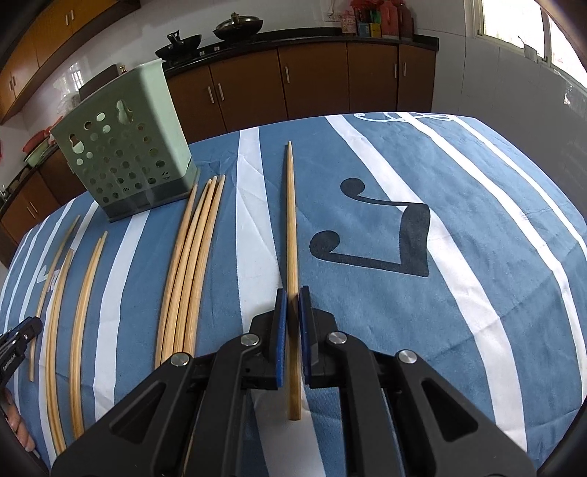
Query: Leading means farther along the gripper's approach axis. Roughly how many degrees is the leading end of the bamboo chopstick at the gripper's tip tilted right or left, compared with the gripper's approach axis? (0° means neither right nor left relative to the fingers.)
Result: left by 1 degree
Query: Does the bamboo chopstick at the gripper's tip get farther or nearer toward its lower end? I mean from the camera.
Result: nearer
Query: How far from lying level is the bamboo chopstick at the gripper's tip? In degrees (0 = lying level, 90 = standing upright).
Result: 1 degree
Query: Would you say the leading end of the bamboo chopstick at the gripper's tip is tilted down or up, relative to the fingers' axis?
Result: up
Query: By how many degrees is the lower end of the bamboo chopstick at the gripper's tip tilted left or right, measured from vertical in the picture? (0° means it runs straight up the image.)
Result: right by 1 degree
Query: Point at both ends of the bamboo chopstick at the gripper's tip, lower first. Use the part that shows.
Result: (295, 420) and (290, 141)
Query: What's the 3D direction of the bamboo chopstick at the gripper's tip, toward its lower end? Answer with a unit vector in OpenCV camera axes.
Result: x=0.02, y=0.77, z=-0.64
